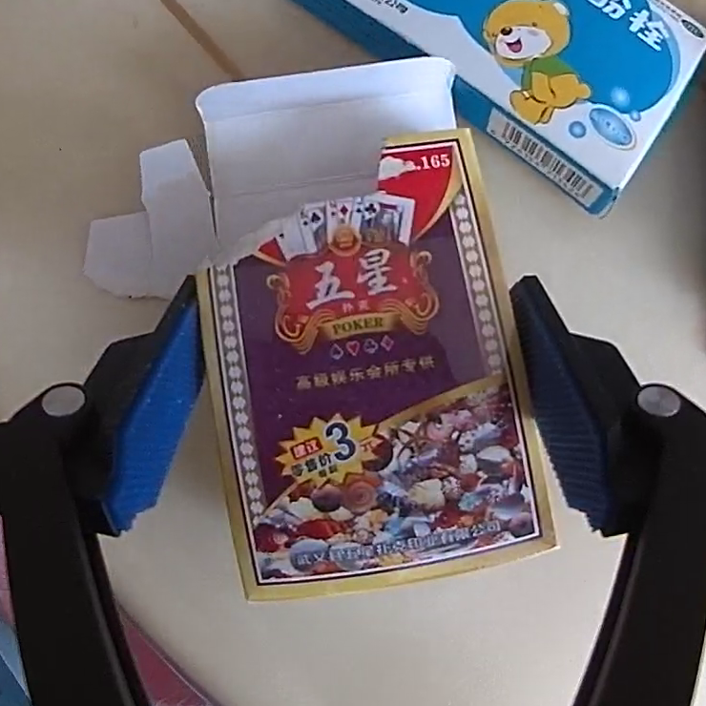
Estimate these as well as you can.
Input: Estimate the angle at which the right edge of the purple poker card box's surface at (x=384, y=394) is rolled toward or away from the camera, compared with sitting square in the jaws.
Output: toward by 1 degree
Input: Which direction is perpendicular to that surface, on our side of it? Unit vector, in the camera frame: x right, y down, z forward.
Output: x=-0.02, y=-0.06, z=-1.00
